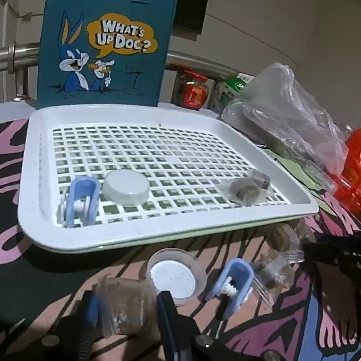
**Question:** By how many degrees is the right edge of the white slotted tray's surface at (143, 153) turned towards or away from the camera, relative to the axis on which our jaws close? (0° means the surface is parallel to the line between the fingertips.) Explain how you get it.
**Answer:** Normal (right, down, forward): x=0.28, y=-0.82, z=-0.50
Line between the fingertips: x=0.97, y=0.04, z=0.23
Result: 7 deg away.

